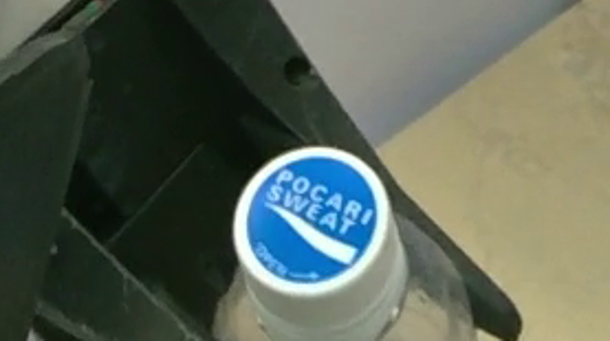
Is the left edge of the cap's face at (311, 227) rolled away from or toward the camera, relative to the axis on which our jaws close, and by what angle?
away by 8°
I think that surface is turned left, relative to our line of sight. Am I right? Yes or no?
yes
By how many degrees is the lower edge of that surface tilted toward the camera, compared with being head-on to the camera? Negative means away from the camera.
23
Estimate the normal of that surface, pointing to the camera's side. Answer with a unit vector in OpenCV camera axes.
x=-0.18, y=-0.43, z=-0.88
